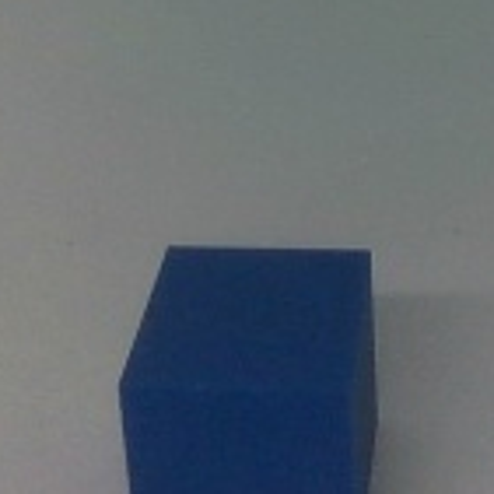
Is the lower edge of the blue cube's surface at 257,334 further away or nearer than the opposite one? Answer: nearer
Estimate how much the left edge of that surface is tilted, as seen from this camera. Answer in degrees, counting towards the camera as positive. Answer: -7
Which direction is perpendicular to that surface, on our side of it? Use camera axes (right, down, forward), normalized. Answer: x=-0.07, y=-0.81, z=-0.58
